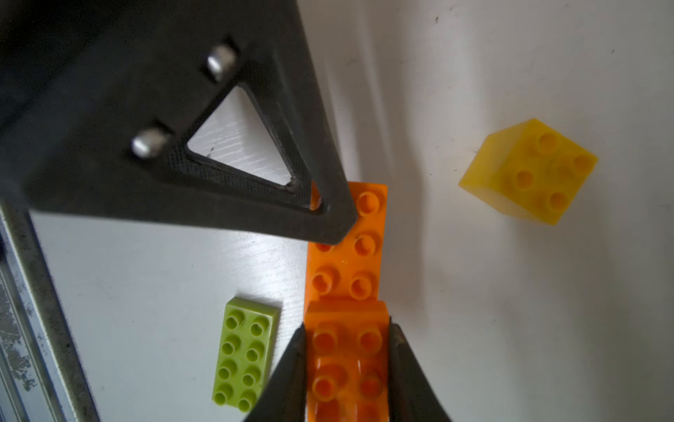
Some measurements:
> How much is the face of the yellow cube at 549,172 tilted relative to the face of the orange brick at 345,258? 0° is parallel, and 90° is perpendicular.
13°
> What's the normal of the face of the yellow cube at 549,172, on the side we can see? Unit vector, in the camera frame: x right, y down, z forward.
x=-0.12, y=0.14, z=-0.98
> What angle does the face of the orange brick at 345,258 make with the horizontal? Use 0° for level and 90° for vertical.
10°
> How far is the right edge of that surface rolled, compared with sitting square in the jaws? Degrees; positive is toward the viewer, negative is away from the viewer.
-4
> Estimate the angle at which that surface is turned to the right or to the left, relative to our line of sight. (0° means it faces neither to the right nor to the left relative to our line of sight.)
5° to the right
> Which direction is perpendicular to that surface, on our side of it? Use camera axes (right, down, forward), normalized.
x=0.05, y=-0.01, z=-1.00
